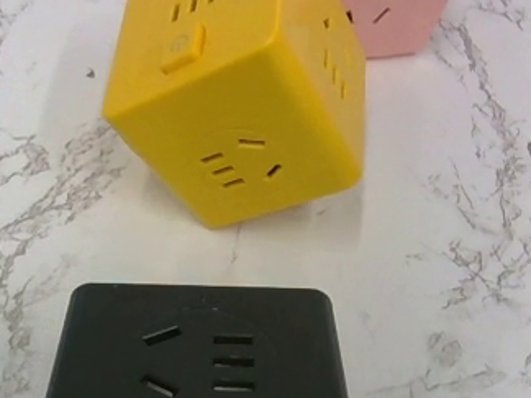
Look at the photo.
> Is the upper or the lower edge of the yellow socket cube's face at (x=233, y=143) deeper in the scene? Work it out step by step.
Normal (right, down, forward): x=-0.06, y=0.78, z=-0.63
Result: Lower
